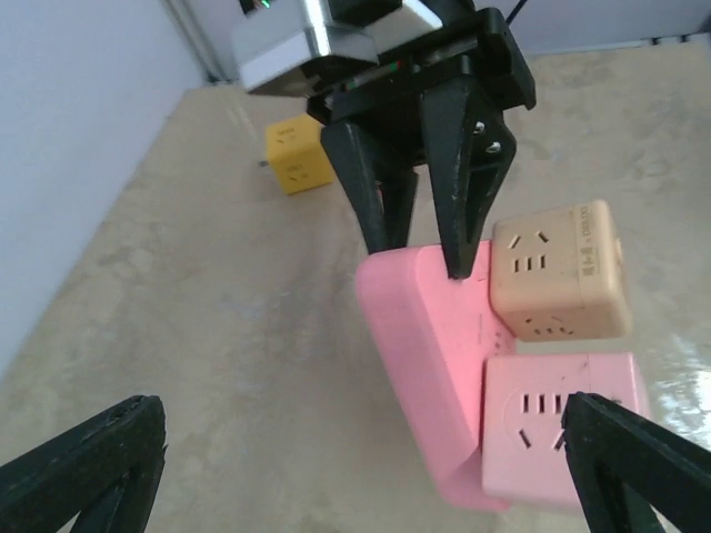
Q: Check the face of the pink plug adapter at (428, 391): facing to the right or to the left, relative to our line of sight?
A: Left.
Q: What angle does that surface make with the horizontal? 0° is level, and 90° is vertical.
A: 57°.
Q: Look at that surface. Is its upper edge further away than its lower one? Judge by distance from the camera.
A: No.
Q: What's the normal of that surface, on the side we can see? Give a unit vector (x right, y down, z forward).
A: [-0.41, 0.39, -0.83]
